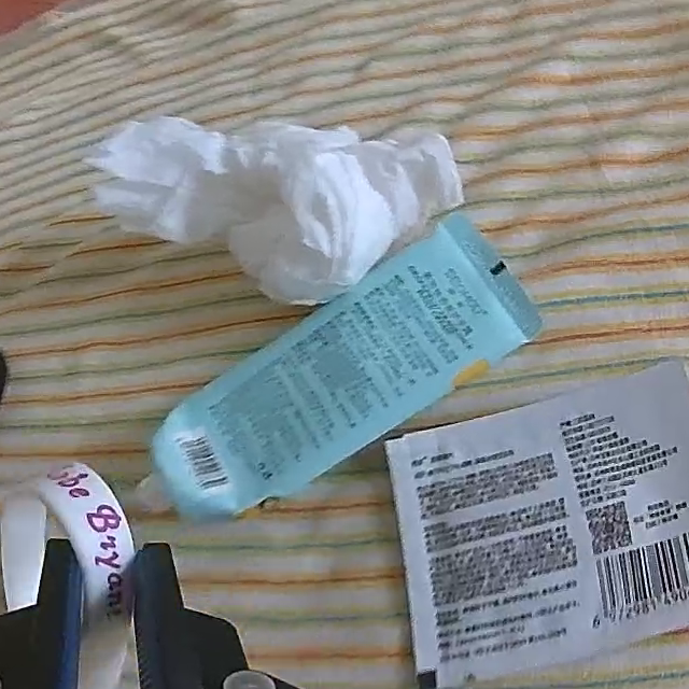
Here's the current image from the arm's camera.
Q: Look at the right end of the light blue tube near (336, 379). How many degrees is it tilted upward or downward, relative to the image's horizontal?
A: 35 degrees up
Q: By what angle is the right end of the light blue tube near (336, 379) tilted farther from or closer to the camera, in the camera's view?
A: 4 degrees farther
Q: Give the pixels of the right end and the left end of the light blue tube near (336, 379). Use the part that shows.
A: (505, 257) and (161, 495)
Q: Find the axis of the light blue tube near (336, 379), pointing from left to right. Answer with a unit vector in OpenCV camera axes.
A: (0.82, -0.56, 0.10)
